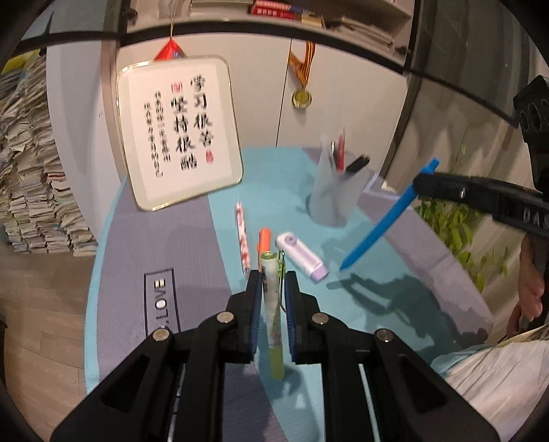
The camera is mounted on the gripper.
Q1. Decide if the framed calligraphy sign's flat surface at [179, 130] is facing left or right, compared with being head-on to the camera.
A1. right

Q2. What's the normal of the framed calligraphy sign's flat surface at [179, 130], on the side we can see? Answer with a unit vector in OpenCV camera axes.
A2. x=0.56, y=0.23, z=-0.79

